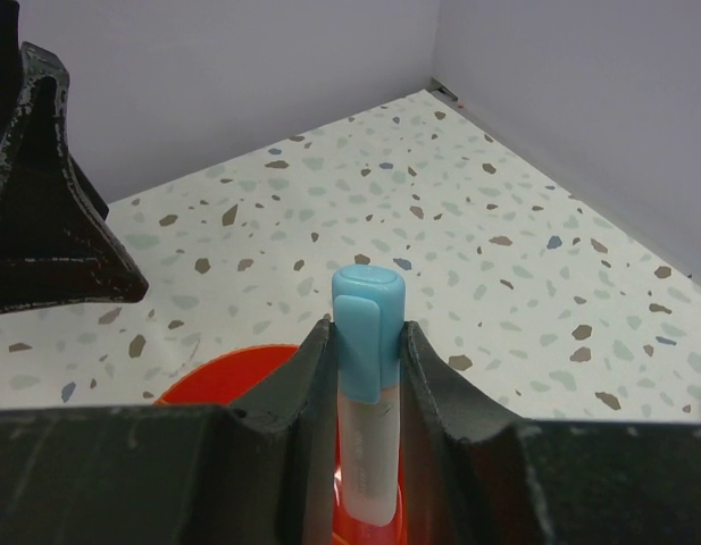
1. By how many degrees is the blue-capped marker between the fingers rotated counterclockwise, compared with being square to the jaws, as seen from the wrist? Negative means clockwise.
0
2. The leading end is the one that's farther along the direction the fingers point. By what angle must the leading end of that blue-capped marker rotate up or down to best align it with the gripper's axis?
turn it 70° down
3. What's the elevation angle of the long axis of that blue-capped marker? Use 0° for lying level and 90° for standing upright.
69°
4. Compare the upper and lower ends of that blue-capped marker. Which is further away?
lower
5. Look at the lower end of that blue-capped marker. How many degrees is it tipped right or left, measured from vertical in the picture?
0°
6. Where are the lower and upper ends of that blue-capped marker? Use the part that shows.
(368, 525) and (367, 265)
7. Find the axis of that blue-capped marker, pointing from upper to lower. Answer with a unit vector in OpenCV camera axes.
(0.02, 0.87, 0.50)
